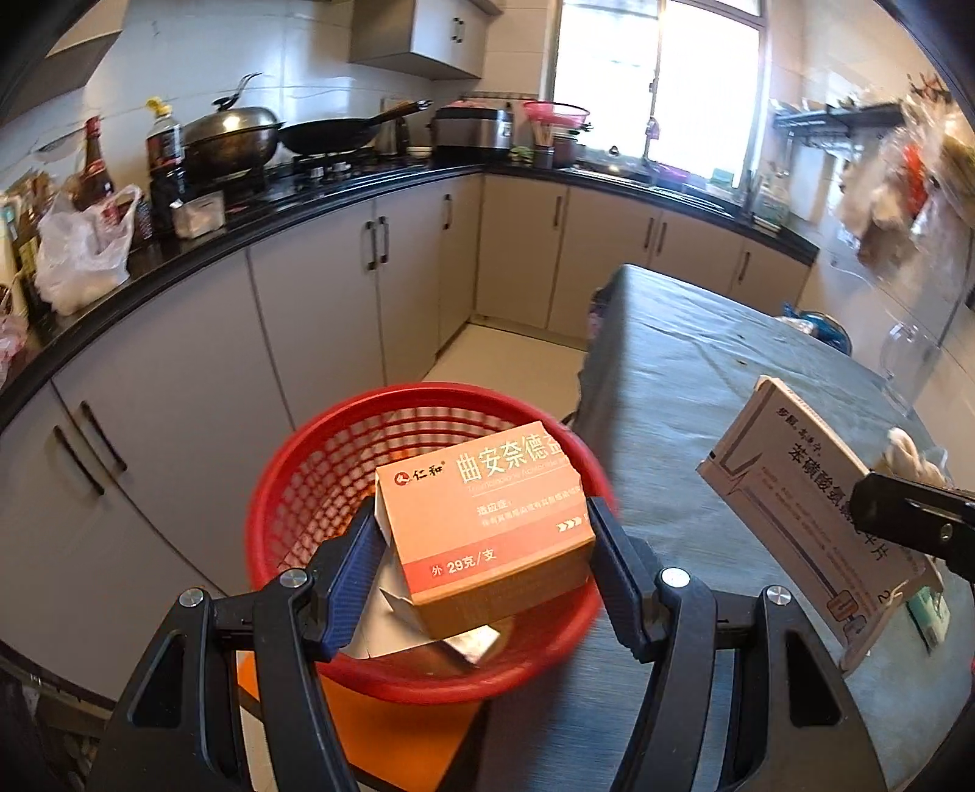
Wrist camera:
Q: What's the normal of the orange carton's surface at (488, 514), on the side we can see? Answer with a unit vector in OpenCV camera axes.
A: (0.03, -0.65, -0.76)
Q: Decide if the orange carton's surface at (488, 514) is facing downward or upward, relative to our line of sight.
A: up
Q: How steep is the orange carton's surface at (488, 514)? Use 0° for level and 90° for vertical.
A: 10 degrees
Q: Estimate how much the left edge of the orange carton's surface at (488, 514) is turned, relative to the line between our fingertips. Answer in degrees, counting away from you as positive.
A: -1
